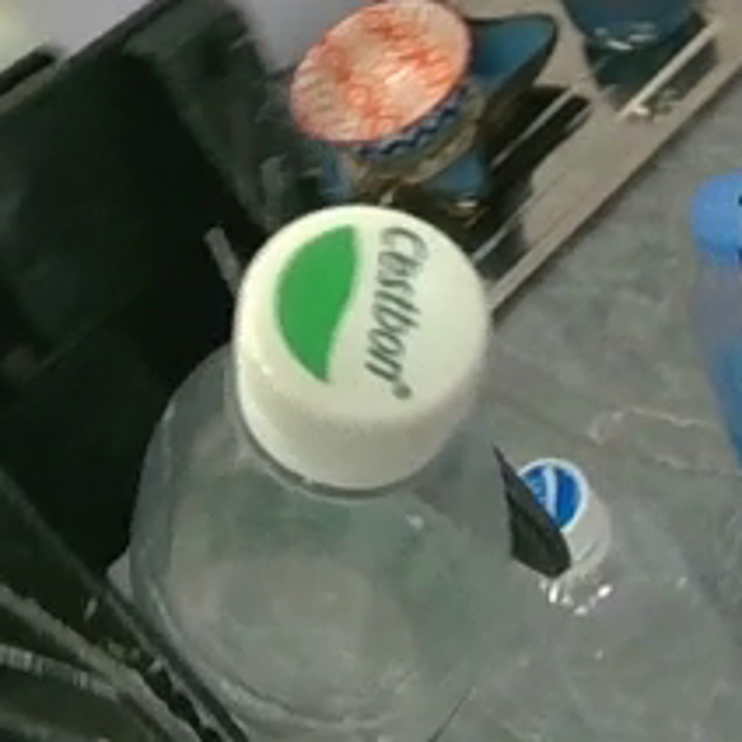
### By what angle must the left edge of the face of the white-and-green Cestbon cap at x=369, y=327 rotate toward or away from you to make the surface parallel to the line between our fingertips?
turn it away from me by 4°

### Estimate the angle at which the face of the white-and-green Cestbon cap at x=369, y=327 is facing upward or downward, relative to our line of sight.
upward by 20°

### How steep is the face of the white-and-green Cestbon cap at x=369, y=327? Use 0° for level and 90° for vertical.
30°

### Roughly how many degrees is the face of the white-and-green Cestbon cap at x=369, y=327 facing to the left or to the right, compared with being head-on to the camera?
to the right by 4°

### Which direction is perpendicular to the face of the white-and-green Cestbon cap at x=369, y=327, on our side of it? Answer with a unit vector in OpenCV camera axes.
[0.07, -0.31, -0.95]

